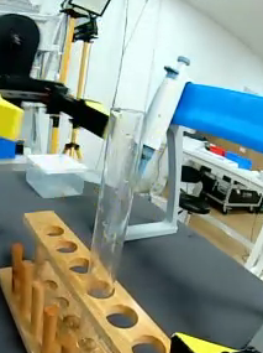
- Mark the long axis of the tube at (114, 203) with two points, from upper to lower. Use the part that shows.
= (129, 109) and (97, 297)
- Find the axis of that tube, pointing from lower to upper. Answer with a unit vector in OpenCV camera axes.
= x=0.18, y=-0.95, z=-0.24
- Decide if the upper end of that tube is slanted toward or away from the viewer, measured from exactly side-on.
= Toward.
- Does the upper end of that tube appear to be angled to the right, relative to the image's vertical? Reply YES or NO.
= YES
